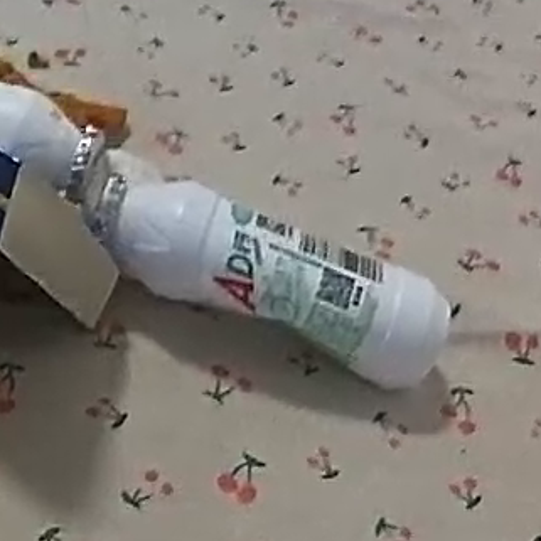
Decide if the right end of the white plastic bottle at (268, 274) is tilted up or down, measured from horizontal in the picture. Down
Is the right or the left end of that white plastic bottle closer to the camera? Left
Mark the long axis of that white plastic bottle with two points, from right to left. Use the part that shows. (442, 349) and (92, 204)
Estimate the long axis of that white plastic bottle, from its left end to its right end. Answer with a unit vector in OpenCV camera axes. [0.92, 0.37, 0.15]
